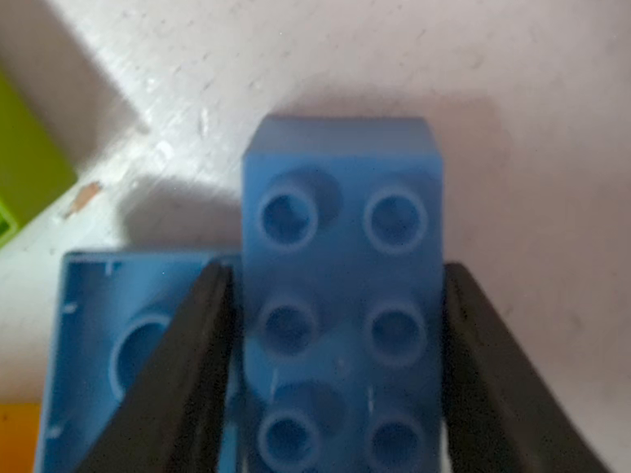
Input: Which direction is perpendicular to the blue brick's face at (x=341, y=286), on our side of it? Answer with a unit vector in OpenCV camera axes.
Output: (-0.07, 0.32, -0.94)
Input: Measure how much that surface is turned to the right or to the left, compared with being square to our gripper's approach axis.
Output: 4° to the left
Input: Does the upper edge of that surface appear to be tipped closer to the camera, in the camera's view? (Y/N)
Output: Y
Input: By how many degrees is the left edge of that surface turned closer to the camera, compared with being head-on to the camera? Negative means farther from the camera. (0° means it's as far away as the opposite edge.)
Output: -1
